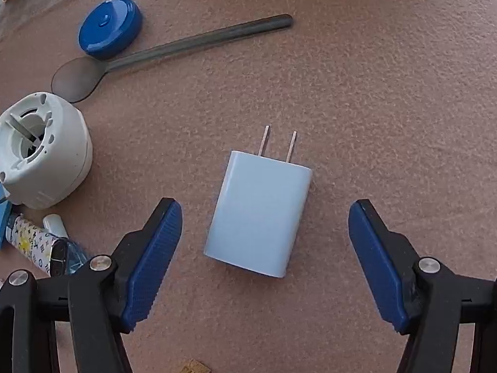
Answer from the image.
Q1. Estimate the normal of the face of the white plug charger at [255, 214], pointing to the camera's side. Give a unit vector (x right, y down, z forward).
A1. [-0.20, -0.15, -0.97]

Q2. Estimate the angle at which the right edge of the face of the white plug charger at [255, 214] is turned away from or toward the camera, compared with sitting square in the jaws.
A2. 9 deg toward.

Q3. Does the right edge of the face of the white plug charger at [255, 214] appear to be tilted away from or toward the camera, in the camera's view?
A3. Toward.

